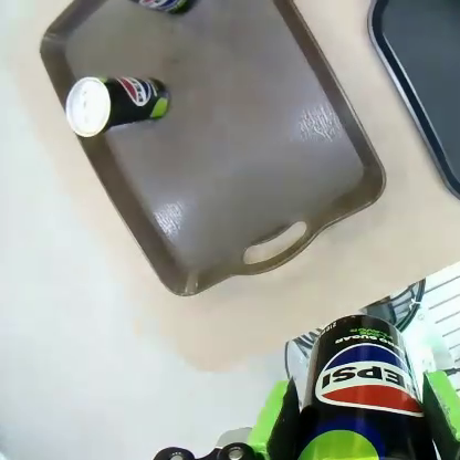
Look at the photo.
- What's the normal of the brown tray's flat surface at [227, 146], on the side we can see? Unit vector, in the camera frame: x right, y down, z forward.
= x=-0.30, y=0.31, z=-0.90
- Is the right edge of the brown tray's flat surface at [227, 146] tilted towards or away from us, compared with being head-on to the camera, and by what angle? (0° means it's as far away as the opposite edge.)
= Towards by 19°.
